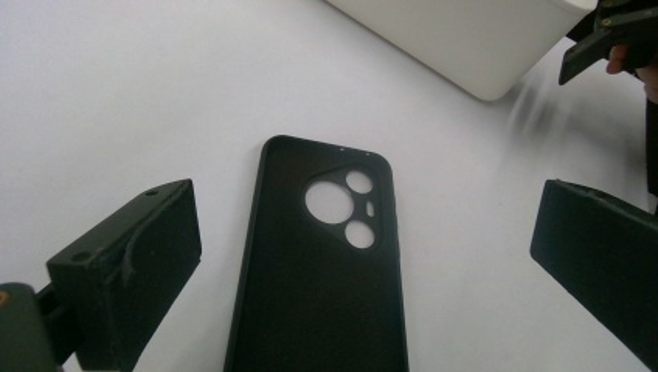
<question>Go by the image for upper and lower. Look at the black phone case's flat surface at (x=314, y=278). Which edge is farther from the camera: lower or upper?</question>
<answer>upper</answer>
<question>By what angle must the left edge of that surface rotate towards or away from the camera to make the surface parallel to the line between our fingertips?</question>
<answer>turn it 16 degrees away from the camera</answer>
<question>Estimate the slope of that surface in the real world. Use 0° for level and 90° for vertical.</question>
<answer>0 degrees</answer>
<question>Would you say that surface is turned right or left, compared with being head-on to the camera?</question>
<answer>right</answer>
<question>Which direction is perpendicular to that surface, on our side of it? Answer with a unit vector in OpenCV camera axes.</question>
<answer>(0.27, -0.52, -0.81)</answer>
